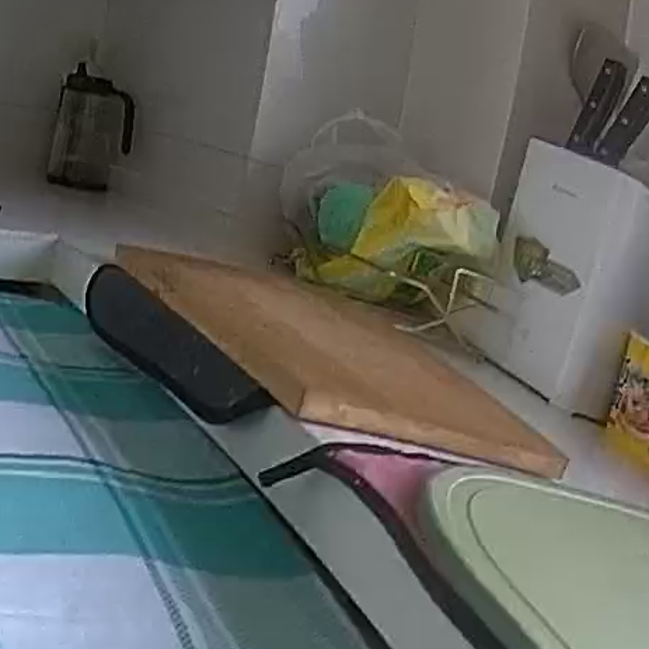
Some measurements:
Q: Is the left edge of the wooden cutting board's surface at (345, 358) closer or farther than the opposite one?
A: Closer
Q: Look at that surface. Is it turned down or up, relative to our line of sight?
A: Up
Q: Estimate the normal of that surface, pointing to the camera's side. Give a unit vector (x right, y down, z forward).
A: (0.31, -0.93, -0.19)
